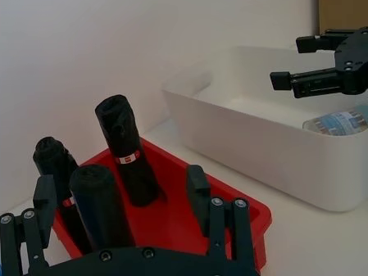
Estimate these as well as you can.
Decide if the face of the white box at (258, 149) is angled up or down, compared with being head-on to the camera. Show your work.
Normal (right, down, forward): (-0.68, 0.56, -0.47)
Result: Down
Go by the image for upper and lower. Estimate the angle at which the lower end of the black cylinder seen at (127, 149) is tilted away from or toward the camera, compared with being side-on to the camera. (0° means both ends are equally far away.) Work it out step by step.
Ends: lower (147, 204); upper (107, 98)
Axis, upper to lower (right, down, forward): (0.21, 0.78, 0.59)
Result: 36° away
